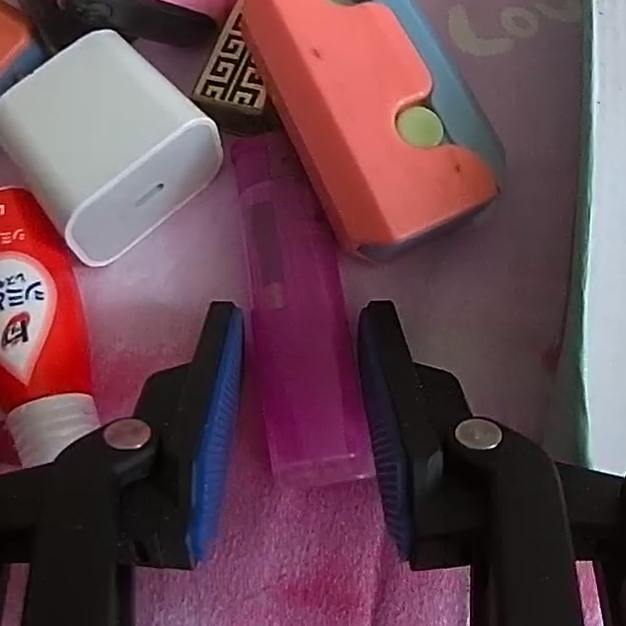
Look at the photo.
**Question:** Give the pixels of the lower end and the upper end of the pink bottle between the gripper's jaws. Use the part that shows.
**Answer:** (322, 485) and (265, 134)

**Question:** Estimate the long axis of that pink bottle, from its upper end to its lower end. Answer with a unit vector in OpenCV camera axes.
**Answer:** (0.16, 0.93, -0.33)

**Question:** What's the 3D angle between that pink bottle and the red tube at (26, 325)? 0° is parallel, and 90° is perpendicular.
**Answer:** 13°

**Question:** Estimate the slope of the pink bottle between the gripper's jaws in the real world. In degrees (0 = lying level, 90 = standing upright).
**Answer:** 3°

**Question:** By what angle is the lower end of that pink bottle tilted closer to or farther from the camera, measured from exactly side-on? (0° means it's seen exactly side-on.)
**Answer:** 22° closer to the camera

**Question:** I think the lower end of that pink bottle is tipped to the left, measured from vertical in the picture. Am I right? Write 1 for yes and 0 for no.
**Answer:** 0

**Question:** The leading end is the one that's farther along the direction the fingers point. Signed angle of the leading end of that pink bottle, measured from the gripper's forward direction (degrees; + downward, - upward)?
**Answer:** -41

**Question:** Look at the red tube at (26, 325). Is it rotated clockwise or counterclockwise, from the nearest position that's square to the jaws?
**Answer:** counterclockwise

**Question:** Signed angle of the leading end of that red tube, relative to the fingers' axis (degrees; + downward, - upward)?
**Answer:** -44

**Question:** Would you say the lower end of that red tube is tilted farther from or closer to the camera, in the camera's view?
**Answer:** closer to the camera

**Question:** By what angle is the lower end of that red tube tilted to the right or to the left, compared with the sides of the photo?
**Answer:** 12° to the right

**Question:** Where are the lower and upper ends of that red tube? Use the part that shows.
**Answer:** (59, 461) and (2, 188)

